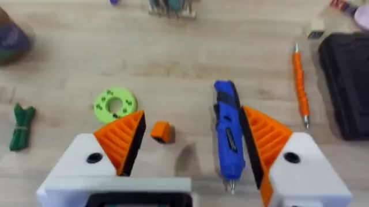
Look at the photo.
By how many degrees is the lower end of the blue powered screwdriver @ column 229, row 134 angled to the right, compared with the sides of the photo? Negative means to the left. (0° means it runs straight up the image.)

3

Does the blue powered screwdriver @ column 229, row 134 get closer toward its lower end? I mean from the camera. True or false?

true

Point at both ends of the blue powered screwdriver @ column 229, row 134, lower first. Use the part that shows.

column 232, row 193 and column 226, row 79

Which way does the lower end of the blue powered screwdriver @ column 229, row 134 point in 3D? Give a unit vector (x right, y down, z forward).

(-0.03, 0.93, -0.38)

